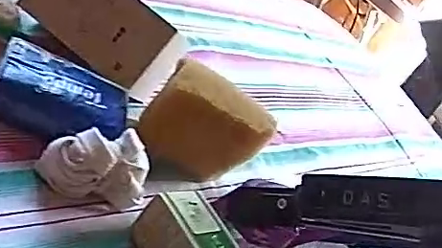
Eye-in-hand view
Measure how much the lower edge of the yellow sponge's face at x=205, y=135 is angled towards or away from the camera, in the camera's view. 38 degrees away from the camera
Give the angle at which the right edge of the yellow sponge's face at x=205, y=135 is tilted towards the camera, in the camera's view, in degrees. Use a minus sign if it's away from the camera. -1
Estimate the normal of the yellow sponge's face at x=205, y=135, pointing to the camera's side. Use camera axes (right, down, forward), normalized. x=0.03, y=0.60, z=-0.80
